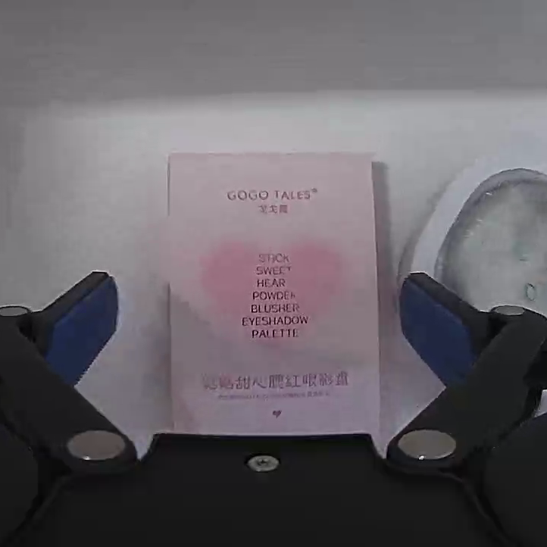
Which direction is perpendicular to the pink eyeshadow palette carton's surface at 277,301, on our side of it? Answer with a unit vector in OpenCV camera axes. (0.11, 0.07, -0.99)
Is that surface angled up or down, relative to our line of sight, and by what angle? 7° down.
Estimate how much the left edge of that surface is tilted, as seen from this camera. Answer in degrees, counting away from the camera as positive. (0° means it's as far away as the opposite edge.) -7
